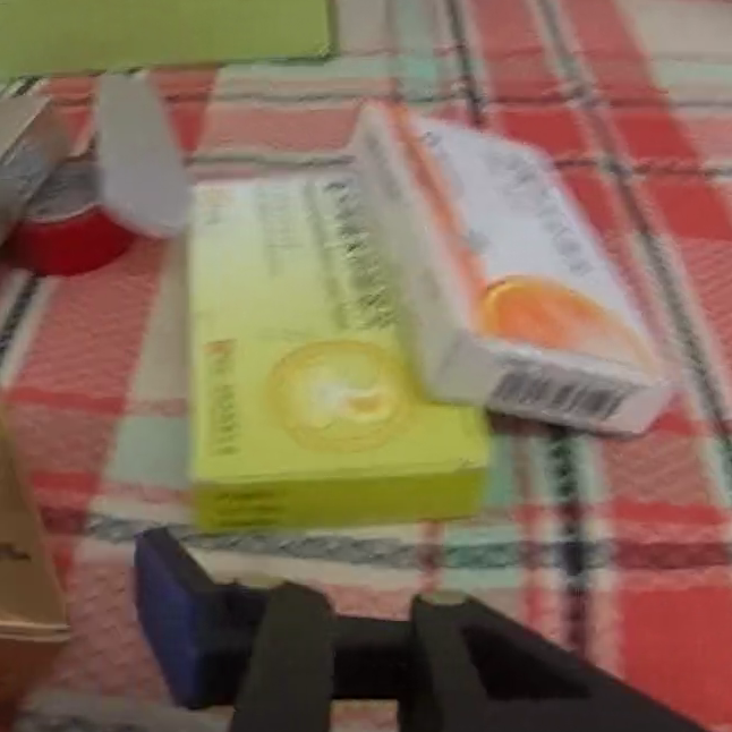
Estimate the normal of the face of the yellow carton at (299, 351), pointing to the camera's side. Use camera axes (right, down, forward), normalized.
[0.07, -0.73, -0.68]
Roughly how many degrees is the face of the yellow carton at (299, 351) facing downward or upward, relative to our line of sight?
48 degrees upward
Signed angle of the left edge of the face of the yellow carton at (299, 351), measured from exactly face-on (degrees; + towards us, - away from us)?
1
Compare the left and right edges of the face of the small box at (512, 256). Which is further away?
the right edge
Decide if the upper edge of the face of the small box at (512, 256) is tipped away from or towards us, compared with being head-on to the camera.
away from us
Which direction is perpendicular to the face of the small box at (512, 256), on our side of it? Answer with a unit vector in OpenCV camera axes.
[0.39, -0.70, -0.60]
